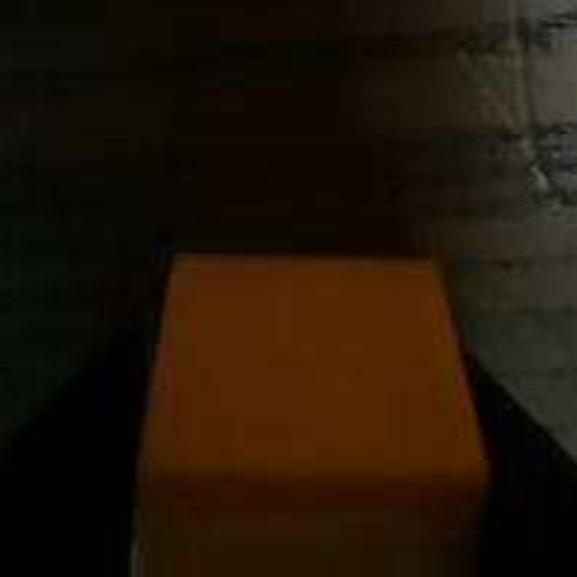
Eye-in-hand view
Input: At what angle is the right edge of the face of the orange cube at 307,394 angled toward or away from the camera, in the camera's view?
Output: 5 degrees away
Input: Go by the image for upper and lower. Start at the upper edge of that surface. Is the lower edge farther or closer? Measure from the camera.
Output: Closer
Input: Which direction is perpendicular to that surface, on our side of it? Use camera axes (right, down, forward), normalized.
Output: [0.05, -0.73, -0.69]
